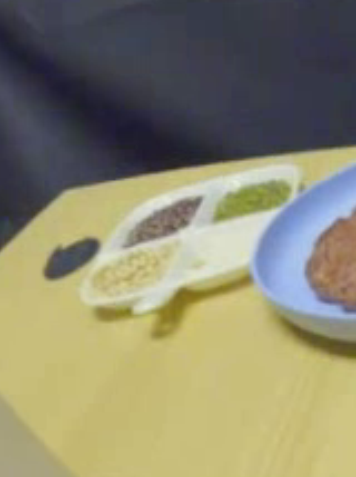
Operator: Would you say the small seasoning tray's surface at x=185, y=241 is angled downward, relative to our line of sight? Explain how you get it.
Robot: Normal (right, down, forward): (-0.38, -0.83, -0.41)
Result: No.
